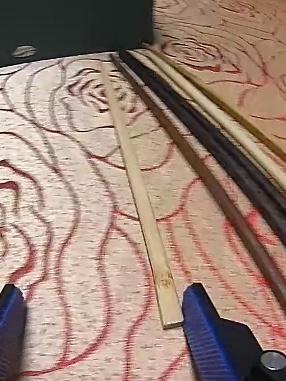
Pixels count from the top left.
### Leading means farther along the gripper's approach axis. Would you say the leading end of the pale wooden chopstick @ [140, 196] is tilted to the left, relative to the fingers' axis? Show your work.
Ends: upper [102, 66]; lower [175, 326]
Axis, lower to upper (right, down, forward): [-0.21, -0.72, 0.66]
Fingers: [-0.13, -0.23, 0.97]
Result: Yes

